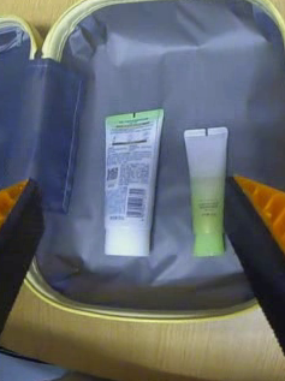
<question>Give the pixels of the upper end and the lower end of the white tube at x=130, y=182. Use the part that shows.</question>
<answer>x=134, y=108 and x=125, y=256</answer>
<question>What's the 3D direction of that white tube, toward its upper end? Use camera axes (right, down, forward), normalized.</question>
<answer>[0.04, -1.00, 0.02]</answer>
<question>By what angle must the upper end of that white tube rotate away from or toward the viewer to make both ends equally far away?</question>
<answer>Turn it toward the viewer by 3 degrees.</answer>
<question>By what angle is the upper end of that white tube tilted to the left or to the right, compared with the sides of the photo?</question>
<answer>Right by 3 degrees.</answer>
